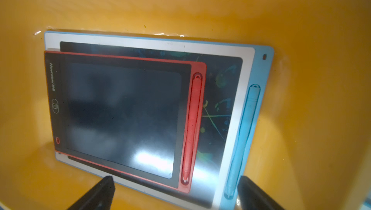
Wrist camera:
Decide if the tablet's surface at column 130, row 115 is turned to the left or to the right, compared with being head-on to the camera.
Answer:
To the left
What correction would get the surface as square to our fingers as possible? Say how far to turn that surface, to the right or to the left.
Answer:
Turn it to the right by 13°
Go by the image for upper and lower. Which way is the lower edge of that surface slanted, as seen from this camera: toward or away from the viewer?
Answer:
Away from the viewer
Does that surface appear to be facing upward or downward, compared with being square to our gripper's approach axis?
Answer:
Upward
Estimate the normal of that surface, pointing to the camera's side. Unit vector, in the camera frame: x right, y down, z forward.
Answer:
(-0.18, 0.20, -0.96)
